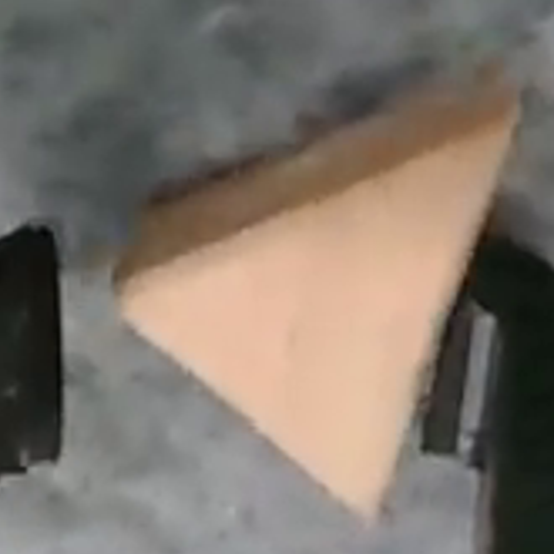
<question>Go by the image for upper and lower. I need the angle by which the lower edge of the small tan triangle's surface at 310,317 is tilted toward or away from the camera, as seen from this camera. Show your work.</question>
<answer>Normal (right, down, forward): [0.01, 0.65, -0.76]
Result: 42° away from the camera</answer>
